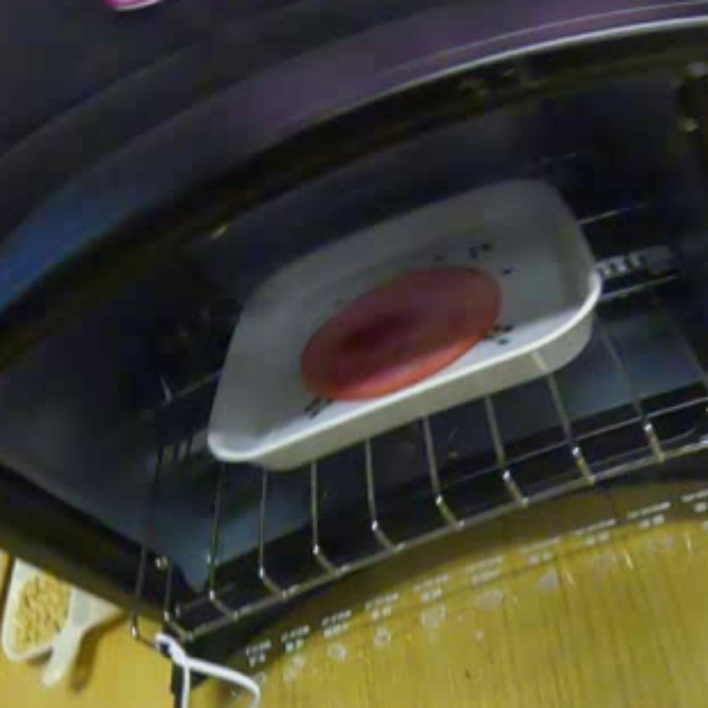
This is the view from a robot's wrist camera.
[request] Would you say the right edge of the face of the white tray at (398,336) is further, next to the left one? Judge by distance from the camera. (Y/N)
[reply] N
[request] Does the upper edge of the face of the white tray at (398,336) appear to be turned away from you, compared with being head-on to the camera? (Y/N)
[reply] Y
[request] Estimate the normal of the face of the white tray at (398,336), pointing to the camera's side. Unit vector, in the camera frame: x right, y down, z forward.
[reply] (-0.50, -0.69, -0.53)
